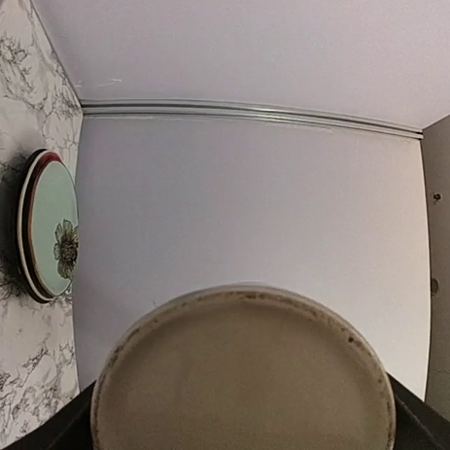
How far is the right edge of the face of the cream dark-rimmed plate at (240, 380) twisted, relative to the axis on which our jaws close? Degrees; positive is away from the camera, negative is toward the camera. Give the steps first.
Normal (right, down, forward): x=-0.03, y=-0.24, z=-0.97
Line between the fingertips: x=1.00, y=-0.02, z=-0.06
Result: 2
